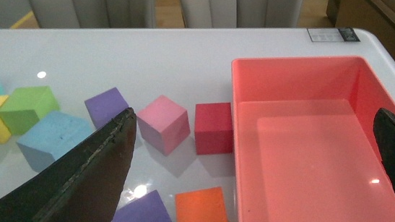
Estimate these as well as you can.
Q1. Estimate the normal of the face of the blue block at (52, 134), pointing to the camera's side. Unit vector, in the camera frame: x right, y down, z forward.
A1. [-0.11, -0.62, -0.77]

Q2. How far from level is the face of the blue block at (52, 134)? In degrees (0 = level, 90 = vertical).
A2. 7°

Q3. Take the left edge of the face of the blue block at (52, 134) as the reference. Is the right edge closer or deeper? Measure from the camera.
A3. Closer

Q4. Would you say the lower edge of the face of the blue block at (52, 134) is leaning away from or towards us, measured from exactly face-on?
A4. Towards

